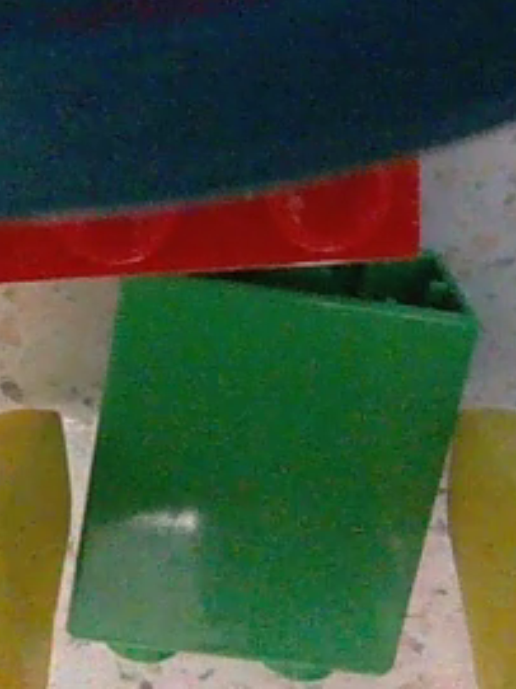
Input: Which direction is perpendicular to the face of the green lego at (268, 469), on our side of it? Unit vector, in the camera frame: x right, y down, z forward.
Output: [0.03, 0.47, -0.88]
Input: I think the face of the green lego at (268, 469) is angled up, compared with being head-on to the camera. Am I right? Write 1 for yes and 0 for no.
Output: 0
